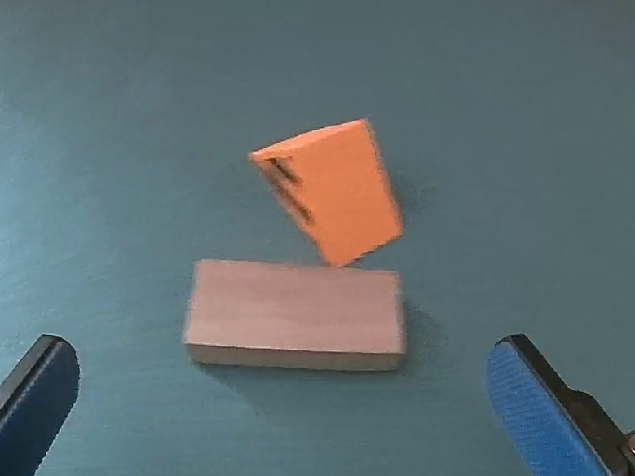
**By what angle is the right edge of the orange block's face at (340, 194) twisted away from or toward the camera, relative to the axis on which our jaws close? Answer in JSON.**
{"direction": "away", "degrees": 19}

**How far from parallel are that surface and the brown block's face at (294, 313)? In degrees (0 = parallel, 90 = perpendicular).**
45°.

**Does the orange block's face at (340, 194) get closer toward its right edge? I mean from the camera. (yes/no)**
No.

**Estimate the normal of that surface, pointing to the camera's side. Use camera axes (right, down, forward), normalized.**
(0.40, 0.13, -0.91)

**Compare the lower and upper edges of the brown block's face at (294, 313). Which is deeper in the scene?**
Upper.

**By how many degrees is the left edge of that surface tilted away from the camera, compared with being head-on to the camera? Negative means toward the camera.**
-4

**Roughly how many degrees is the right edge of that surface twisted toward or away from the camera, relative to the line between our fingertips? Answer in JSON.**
{"direction": "away", "degrees": 2}

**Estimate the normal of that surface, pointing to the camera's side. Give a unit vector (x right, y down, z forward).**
(0.10, -0.57, -0.82)

